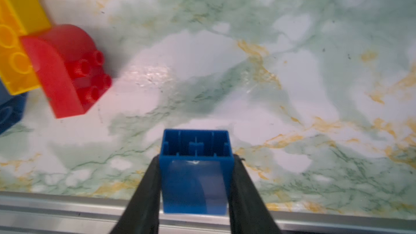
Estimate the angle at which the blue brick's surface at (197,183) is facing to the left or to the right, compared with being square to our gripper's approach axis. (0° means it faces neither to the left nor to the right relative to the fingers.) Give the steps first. Normal (right, down, forward): (0.00, 0.60, -0.80)
Fingers: (-0.08, -0.68, 0.73)
Result: 5 degrees left.
